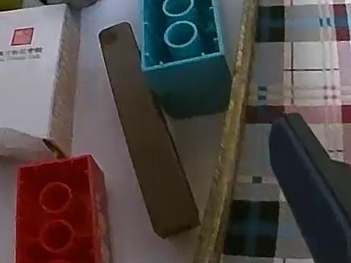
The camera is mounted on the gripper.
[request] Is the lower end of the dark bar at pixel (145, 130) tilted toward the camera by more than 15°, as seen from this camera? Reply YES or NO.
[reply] YES
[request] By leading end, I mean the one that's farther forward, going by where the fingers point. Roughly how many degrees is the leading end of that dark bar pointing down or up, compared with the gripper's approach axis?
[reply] 28° up
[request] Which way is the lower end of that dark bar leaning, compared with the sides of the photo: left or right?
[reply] right
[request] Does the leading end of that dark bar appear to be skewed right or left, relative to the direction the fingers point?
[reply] left
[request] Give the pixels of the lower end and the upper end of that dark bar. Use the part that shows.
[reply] (181, 233) and (110, 26)
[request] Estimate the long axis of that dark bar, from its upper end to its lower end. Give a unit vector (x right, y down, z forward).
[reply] (0.32, 0.83, -0.46)
